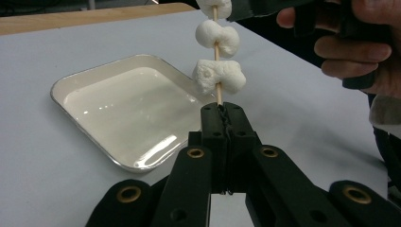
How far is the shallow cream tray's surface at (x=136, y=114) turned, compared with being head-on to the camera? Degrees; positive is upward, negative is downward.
43
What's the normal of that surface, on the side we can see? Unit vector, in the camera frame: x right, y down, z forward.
(0.25, -0.69, -0.68)
